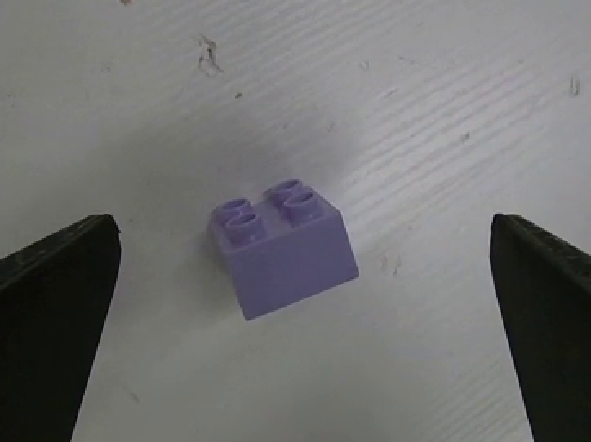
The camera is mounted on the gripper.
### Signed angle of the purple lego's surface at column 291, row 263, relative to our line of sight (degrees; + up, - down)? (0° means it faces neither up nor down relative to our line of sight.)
-16

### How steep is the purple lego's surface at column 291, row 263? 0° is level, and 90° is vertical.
4°

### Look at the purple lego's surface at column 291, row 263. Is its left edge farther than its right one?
no

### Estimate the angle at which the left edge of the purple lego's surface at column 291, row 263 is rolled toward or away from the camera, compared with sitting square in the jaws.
15° toward the camera

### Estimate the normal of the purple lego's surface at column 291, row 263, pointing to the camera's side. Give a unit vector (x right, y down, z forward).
(0.21, 0.21, -0.95)

